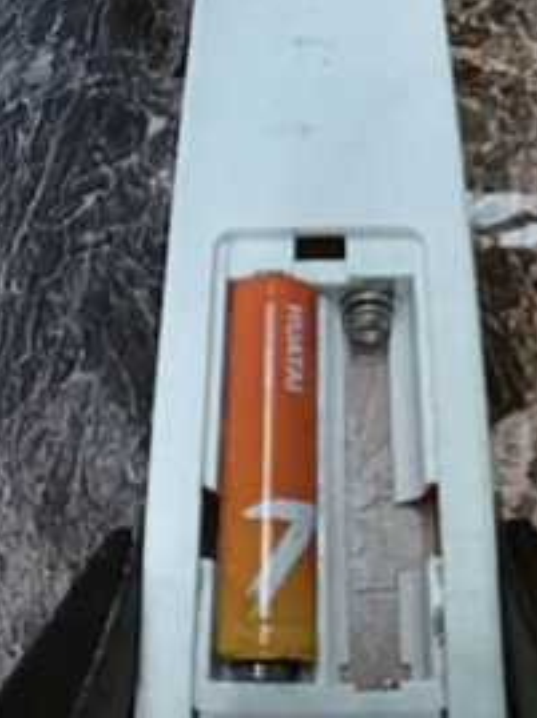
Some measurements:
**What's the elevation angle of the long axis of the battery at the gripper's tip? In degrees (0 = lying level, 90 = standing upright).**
1°

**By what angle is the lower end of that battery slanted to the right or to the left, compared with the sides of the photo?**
left by 1°

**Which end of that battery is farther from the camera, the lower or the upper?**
upper

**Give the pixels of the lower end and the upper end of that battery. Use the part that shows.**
column 263, row 679 and column 271, row 276

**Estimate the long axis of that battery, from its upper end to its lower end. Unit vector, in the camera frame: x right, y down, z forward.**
(-0.02, 0.94, -0.35)

